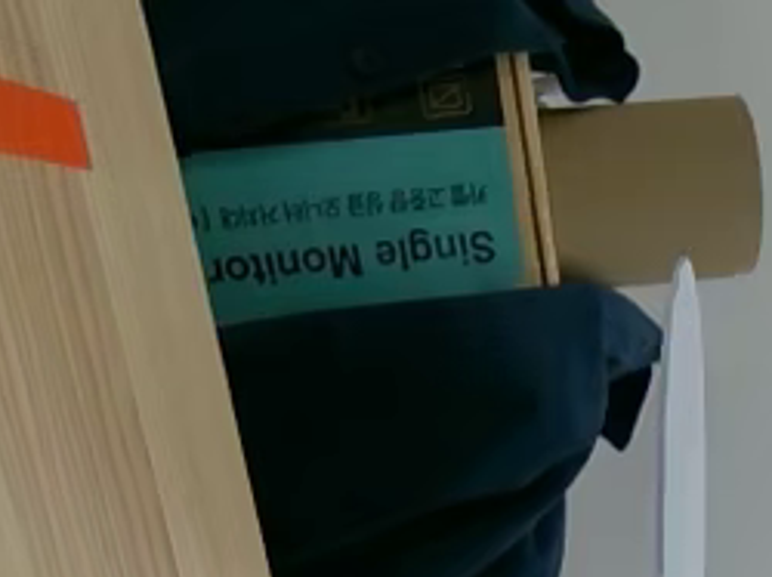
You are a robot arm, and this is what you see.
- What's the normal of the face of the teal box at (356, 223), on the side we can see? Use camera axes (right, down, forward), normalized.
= (-0.10, -0.02, -1.00)
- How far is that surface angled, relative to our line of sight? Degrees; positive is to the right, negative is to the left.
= -7
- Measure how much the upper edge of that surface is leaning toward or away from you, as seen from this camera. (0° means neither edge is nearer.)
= Away by 3 degrees.
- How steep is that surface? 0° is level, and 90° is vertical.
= 79 degrees.
